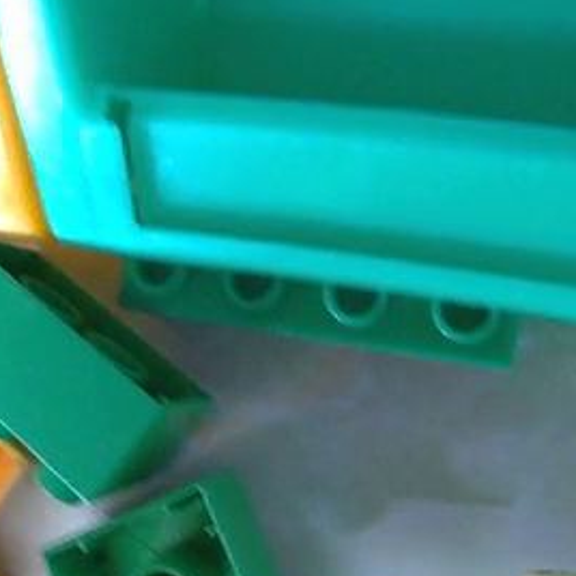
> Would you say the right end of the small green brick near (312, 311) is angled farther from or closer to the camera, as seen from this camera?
Closer.
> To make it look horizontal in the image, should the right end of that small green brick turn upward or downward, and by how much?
Turn it 8° up.
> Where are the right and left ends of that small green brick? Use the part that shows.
(517, 341) and (121, 283)
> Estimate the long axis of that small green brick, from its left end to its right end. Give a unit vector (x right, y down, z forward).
[0.97, 0.14, -0.19]
